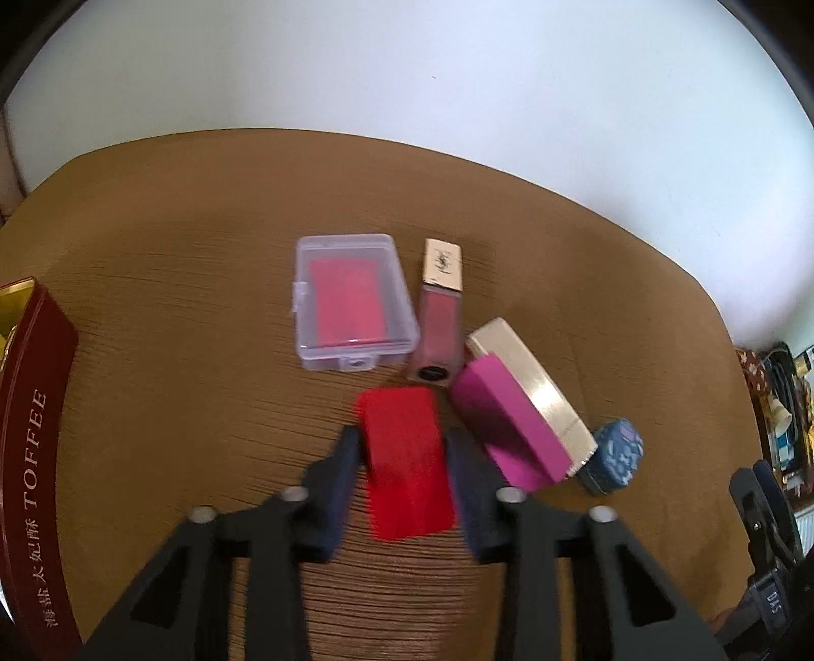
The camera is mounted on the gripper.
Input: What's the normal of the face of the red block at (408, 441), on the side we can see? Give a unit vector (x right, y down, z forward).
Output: (0.17, -0.49, -0.86)
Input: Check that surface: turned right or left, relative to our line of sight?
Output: right
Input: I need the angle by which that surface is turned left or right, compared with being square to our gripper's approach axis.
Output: right by 11 deg
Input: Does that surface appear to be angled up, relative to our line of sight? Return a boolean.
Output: true
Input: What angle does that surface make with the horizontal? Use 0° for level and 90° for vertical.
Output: 4 deg
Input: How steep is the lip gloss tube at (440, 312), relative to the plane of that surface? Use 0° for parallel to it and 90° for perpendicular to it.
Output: 0 deg
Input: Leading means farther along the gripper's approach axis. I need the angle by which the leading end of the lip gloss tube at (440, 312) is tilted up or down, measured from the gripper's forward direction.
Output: up by 47 deg
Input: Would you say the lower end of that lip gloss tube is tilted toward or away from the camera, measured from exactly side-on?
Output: toward the camera
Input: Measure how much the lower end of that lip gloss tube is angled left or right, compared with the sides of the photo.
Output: left by 3 deg
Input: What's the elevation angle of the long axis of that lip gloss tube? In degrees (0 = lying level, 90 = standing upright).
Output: 3 deg
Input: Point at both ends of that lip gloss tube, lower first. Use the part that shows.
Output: (436, 385) and (444, 239)
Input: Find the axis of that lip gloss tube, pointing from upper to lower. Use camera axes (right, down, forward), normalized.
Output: (-0.10, 0.86, -0.51)
